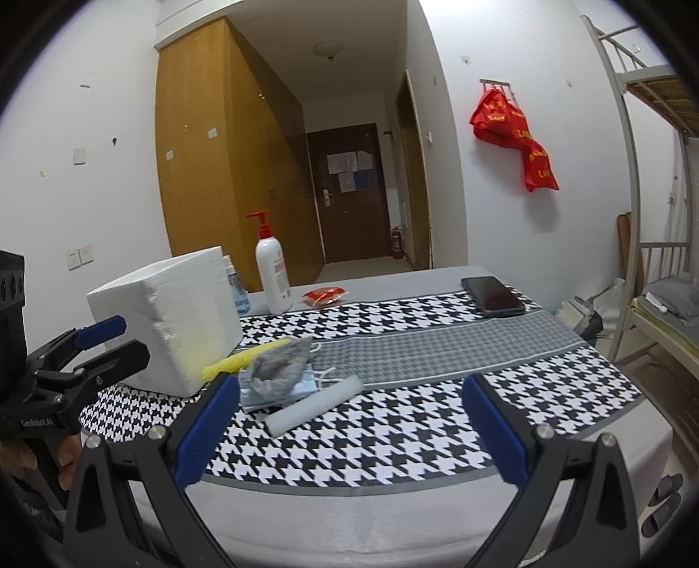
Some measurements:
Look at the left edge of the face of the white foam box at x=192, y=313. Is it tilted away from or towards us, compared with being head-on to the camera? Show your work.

Normal (right, down, forward): (0.98, -0.10, -0.15)
Result: Towards

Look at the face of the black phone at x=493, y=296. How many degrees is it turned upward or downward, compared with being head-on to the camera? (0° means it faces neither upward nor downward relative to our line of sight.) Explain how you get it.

Normal (right, down, forward): (-0.16, -0.94, -0.32)
Result: 67° up

